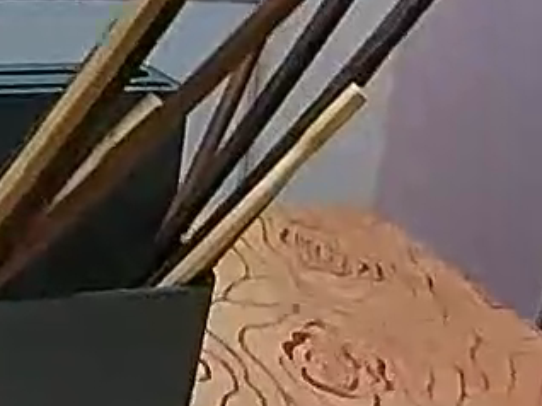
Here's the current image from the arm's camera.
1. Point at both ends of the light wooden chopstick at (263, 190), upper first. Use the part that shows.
(359, 86) and (164, 291)
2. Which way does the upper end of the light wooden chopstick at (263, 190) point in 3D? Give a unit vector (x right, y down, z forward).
x=0.70, y=-0.68, z=-0.20
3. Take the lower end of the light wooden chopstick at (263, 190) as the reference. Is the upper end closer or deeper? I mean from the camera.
Closer
